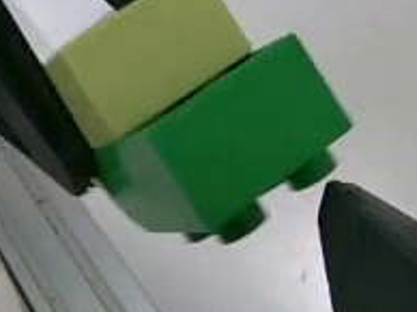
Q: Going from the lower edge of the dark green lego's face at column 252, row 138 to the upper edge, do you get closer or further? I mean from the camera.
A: Further
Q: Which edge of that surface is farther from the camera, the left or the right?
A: The right edge
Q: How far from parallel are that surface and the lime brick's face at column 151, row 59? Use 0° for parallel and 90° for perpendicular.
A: 5°
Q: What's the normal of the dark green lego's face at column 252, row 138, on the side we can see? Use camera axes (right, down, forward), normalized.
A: x=0.25, y=-0.12, z=-0.96
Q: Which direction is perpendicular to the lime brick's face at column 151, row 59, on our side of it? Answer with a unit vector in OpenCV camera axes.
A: x=0.31, y=-0.06, z=-0.95
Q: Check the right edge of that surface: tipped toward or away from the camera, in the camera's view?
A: Away from the camera
